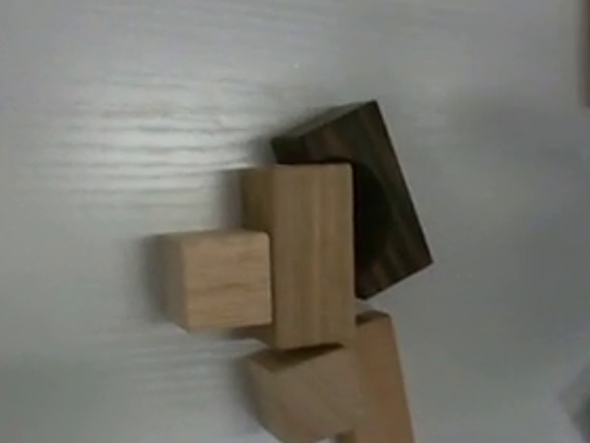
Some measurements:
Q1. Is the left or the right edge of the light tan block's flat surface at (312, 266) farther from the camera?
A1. right

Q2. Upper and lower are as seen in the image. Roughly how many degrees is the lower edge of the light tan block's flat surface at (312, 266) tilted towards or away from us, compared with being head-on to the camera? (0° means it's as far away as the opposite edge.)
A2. 7 degrees away

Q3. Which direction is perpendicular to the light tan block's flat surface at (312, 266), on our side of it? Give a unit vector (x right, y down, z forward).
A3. [0.39, 0.06, -0.92]

